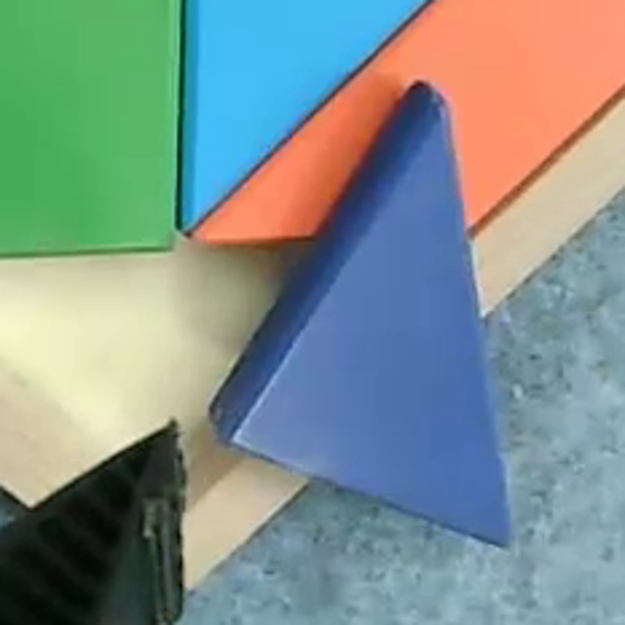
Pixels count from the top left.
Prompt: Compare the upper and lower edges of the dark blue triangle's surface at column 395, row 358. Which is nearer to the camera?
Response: The upper edge.

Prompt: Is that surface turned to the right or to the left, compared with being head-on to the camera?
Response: To the right.

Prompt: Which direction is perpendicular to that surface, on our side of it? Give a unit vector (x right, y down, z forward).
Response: (0.29, 0.39, -0.87)

